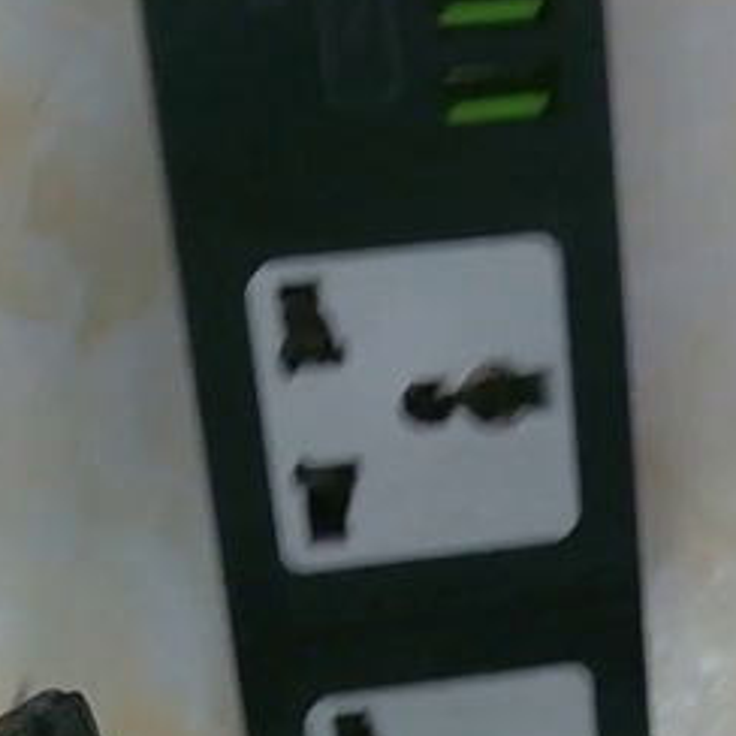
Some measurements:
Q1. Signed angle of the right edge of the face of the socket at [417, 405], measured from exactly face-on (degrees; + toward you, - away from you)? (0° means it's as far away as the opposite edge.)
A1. -4

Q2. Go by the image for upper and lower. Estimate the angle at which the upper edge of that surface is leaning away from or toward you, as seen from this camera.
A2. 7 degrees toward

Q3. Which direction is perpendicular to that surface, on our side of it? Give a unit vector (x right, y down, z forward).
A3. (0.03, 0.10, -0.99)

